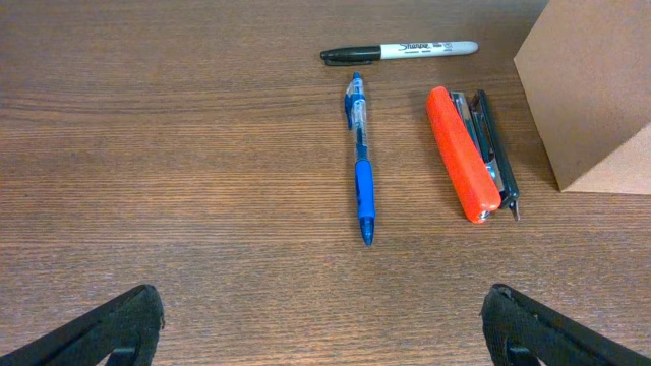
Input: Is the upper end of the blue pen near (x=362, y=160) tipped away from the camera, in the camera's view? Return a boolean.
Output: true
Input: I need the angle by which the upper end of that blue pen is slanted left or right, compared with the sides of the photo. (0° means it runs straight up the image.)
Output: 6° left
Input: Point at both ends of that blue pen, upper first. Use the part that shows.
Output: (x=353, y=72) and (x=370, y=245)
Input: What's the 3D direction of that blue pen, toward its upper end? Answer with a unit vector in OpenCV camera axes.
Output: x=-0.02, y=-0.85, z=0.53
